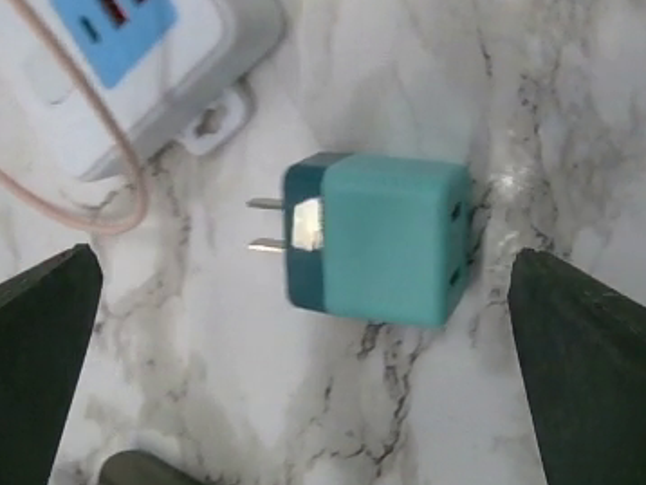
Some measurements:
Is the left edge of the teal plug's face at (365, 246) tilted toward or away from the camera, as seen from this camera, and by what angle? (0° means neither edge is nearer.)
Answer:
Away by 21°
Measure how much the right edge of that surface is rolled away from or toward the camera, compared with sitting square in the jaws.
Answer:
Toward by 22°
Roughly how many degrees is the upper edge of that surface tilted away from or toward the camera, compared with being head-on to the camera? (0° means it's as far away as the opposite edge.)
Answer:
Toward by 19°
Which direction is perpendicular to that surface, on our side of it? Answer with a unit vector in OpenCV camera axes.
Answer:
x=-0.40, y=0.30, z=-0.87
